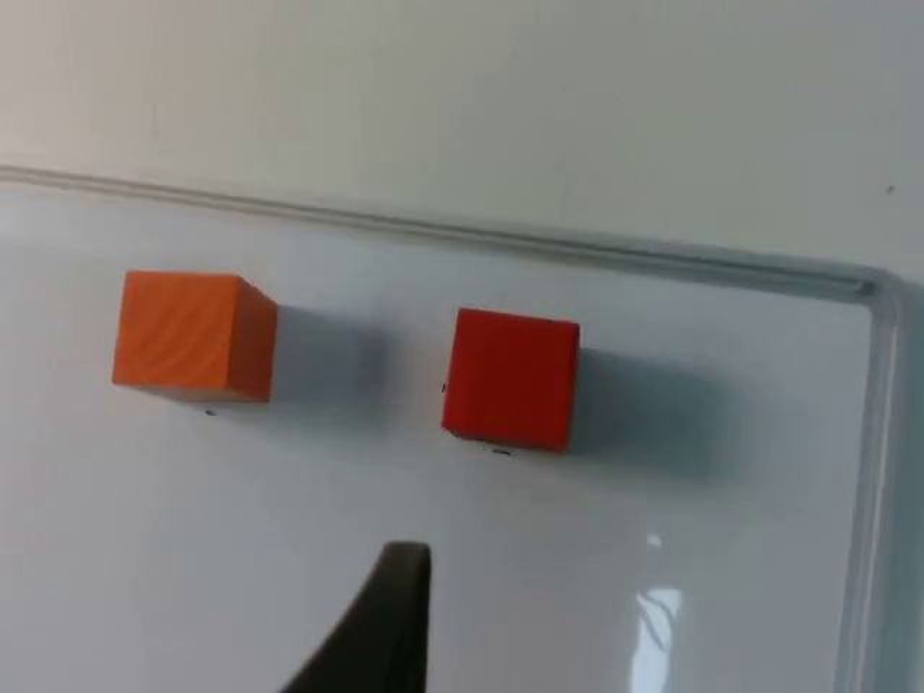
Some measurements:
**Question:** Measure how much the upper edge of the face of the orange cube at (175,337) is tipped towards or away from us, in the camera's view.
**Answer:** away by 13 degrees

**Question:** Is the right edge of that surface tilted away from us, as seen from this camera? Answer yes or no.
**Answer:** no

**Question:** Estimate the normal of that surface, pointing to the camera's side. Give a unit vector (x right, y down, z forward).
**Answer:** x=-0.14, y=-0.20, z=-0.97

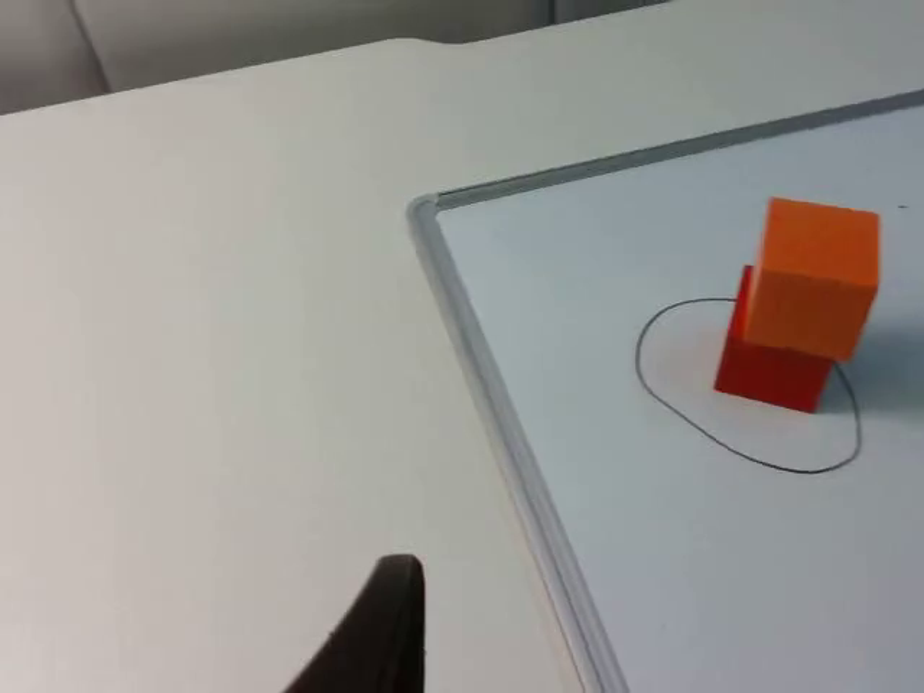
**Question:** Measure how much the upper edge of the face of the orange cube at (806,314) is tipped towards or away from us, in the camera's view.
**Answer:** towards by 46 degrees

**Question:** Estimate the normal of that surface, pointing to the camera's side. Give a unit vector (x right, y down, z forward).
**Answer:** x=-0.31, y=0.74, z=-0.60

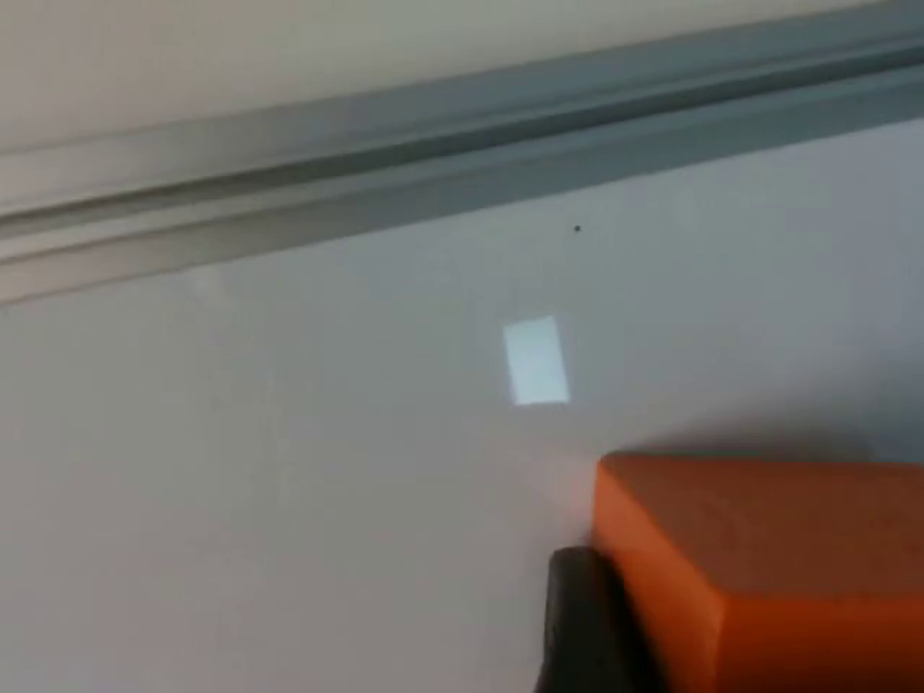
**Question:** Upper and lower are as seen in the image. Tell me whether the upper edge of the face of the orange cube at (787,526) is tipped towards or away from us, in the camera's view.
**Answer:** away

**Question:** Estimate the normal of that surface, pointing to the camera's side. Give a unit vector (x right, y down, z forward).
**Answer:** x=0.02, y=-1.00, z=-0.09

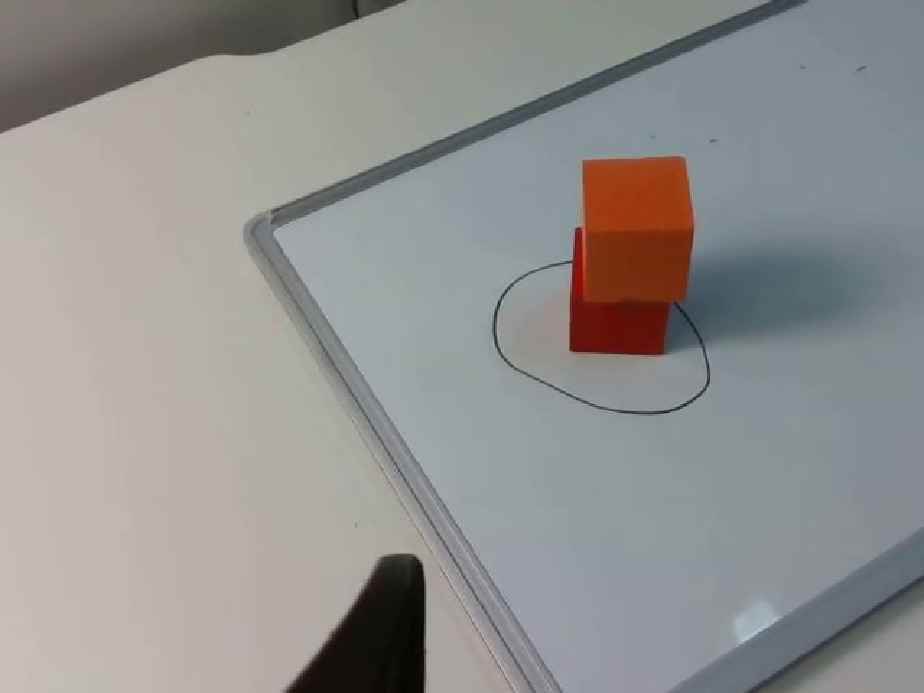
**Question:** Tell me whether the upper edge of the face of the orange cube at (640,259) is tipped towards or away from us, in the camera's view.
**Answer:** towards

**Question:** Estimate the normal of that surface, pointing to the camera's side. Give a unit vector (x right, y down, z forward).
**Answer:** x=-0.08, y=0.79, z=-0.61

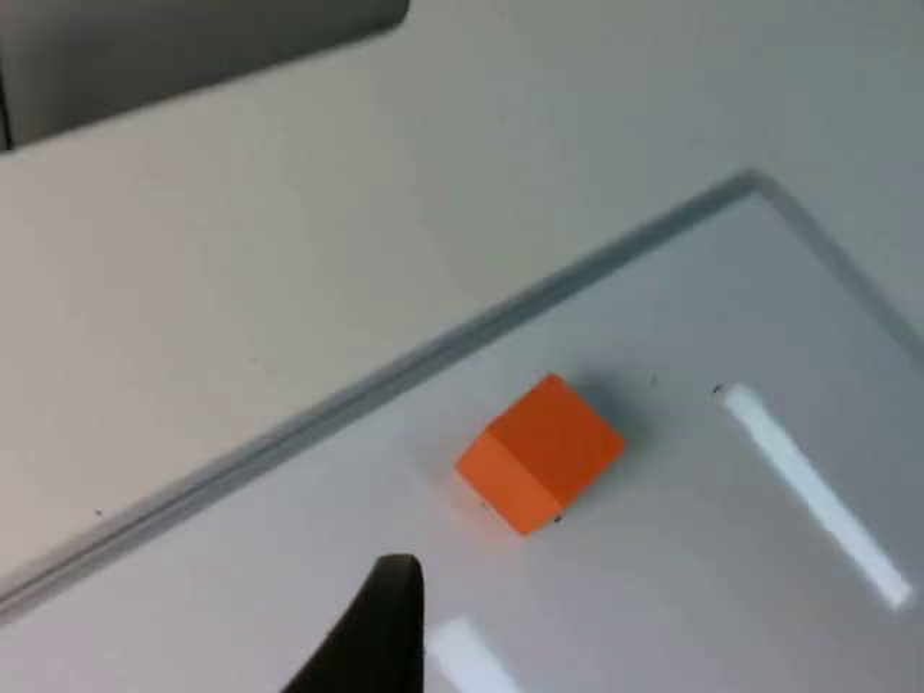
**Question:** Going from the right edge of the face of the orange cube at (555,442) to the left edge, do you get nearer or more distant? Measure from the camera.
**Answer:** nearer

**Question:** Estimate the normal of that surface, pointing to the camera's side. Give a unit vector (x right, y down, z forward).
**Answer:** x=0.24, y=-0.46, z=-0.86

